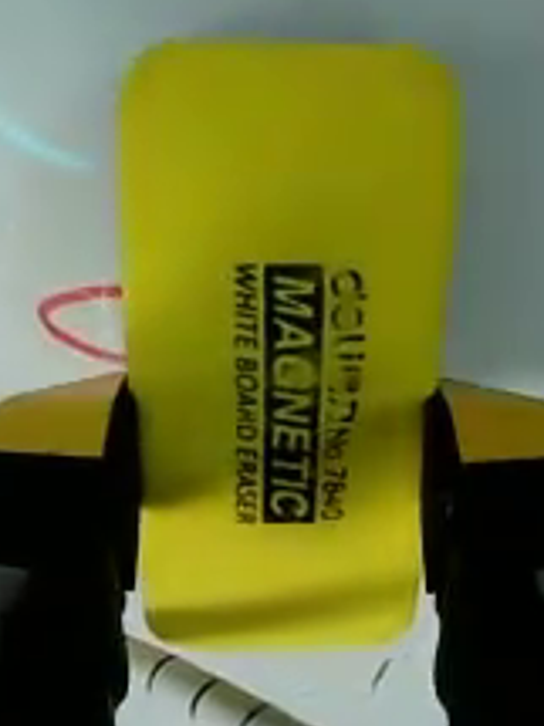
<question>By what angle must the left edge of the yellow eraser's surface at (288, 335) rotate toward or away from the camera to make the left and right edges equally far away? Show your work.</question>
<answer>Normal (right, down, forward): [0.01, 0.36, -0.93]
Result: Turn it away from the camera by 2°.</answer>
